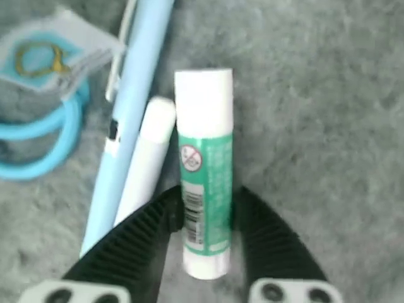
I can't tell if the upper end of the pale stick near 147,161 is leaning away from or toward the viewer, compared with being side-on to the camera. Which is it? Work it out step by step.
Ends: upper 168,99; lower 124,226
Axis, lower to upper (right, down, forward): (0.36, -0.89, -0.29)
Result: Toward the viewer

